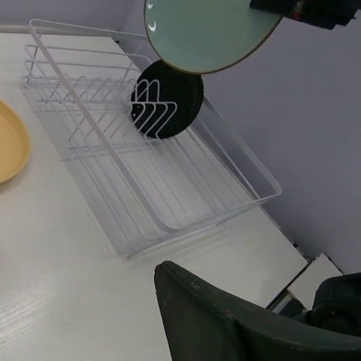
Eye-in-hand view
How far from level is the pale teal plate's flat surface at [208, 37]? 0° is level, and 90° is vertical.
80°.
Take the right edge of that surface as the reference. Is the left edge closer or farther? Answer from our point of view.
Farther.
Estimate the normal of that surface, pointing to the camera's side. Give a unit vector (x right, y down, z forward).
x=-0.46, y=0.04, z=-0.89
